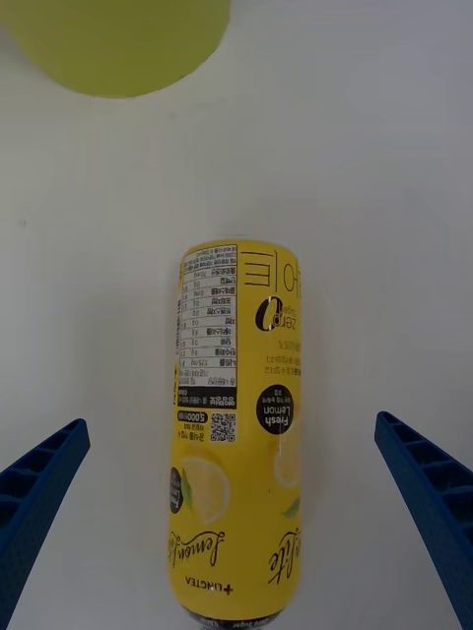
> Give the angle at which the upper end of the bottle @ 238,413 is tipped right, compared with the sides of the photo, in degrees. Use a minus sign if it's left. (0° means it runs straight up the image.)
1
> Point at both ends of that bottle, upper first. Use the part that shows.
240,240 and 235,628
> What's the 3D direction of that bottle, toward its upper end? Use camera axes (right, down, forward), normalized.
[0.01, -0.99, 0.16]
